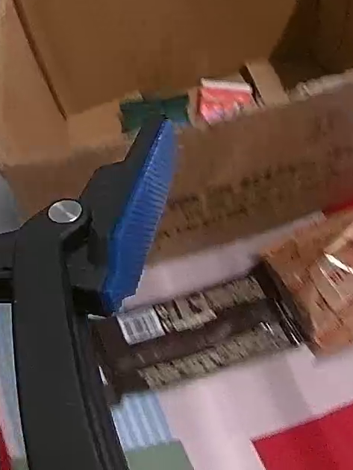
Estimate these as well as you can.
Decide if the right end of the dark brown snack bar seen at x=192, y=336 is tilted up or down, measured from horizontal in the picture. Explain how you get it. Ends: right x=285, y=302; left x=97, y=361
Result: Up
